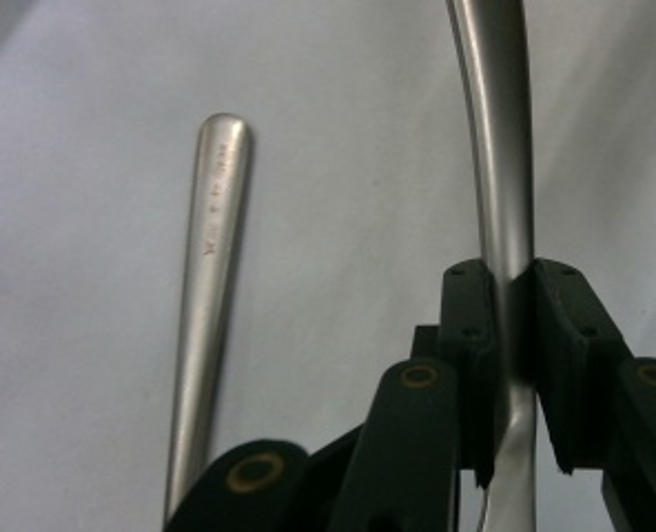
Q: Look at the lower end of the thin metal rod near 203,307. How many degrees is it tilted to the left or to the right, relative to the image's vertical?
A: left by 6 deg
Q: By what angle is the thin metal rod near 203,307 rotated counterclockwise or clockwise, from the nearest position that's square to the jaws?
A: CW by 5 deg
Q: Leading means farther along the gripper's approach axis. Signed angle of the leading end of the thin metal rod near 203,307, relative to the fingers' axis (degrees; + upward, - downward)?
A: 70
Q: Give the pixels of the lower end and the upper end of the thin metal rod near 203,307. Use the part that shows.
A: 181,518 and 225,114
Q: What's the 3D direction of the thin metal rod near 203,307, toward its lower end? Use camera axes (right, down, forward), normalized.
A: x=-0.10, y=1.00, z=-0.02
